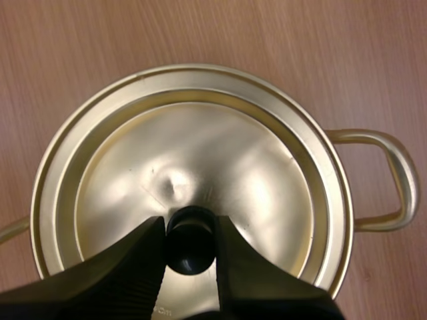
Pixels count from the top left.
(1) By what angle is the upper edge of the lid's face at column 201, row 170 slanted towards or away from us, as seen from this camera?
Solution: towards by 5 degrees
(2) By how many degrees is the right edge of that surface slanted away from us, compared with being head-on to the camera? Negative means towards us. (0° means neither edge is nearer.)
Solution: -6
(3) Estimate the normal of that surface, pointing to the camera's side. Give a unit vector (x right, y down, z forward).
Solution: (-0.06, 0.05, -1.00)
